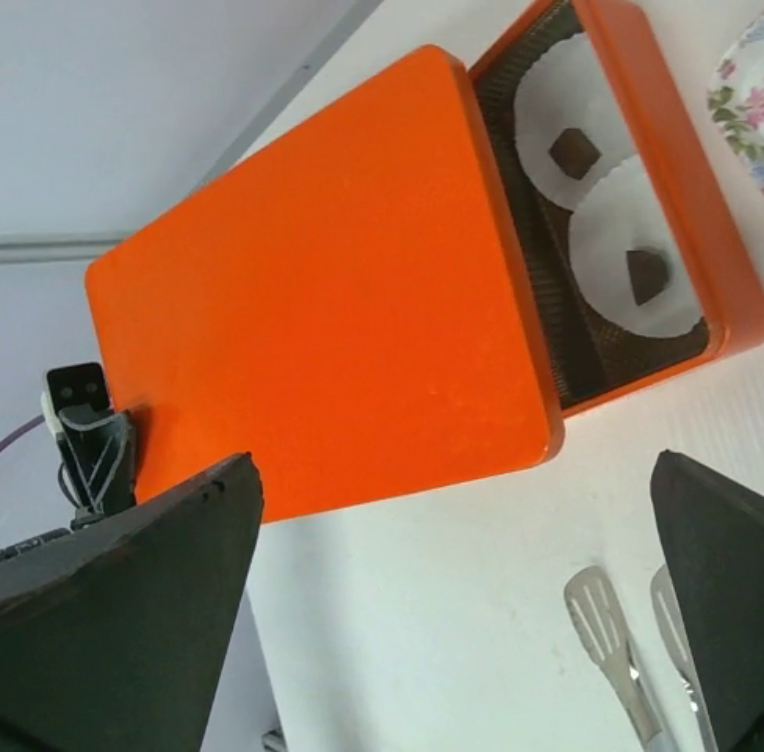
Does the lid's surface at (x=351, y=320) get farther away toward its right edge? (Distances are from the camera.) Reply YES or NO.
NO

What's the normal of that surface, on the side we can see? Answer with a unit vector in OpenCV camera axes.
[-0.63, 0.06, -0.78]

